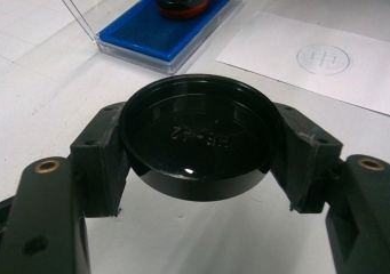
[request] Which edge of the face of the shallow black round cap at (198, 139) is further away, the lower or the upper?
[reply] Upper.
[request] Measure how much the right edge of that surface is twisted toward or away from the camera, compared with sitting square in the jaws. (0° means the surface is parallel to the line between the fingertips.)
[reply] 3° toward.
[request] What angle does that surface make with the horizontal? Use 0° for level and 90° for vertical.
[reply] 5°.
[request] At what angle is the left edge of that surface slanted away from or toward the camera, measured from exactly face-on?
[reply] 0°.
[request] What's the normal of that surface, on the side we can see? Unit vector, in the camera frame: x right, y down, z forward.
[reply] (-0.01, -0.64, -0.77)
